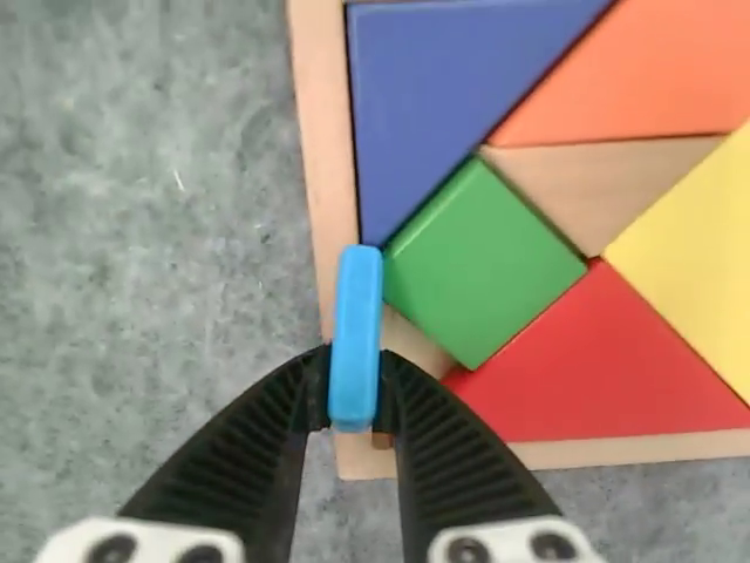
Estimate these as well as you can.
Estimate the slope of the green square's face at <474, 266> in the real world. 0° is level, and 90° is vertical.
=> 1°
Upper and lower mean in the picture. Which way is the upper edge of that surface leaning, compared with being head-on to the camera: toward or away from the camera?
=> toward
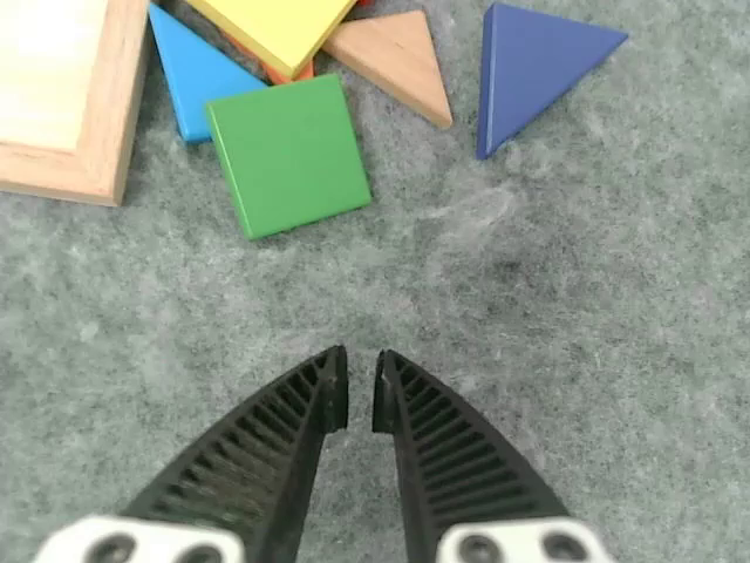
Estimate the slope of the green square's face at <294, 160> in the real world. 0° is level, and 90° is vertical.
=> 8°
